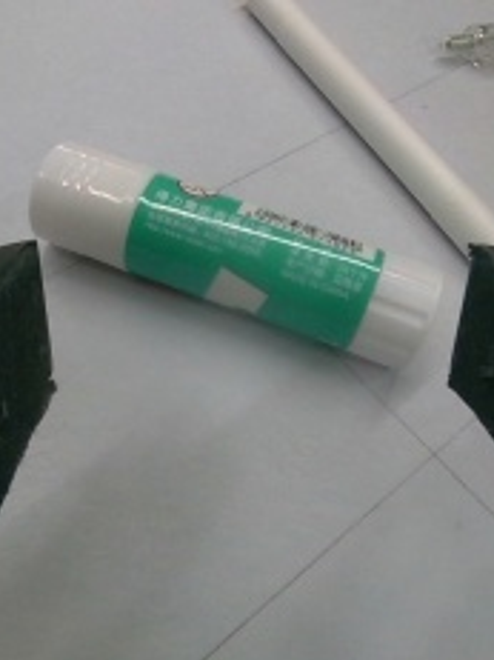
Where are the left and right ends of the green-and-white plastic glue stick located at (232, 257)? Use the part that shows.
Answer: (32, 184) and (429, 329)
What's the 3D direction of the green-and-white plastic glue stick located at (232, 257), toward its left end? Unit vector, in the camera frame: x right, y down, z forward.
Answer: x=-0.93, y=-0.35, z=0.09
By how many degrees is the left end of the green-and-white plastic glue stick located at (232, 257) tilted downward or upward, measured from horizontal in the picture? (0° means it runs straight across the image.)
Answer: Up by 20°
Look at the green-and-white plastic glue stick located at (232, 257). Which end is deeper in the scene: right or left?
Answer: Left
